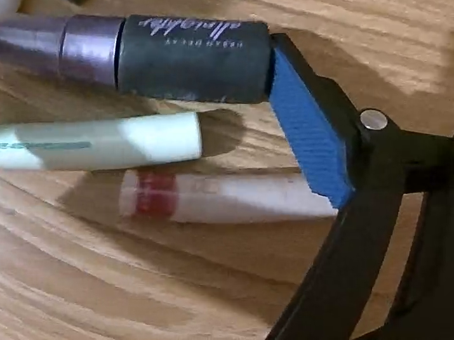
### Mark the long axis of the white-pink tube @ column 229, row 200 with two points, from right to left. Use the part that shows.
column 338, row 195 and column 119, row 192

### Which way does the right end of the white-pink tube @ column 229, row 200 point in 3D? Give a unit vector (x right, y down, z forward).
(0.98, 0.06, 0.18)

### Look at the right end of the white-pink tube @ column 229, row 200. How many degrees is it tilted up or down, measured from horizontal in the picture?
1 deg down

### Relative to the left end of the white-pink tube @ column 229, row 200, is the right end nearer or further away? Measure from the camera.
Further away

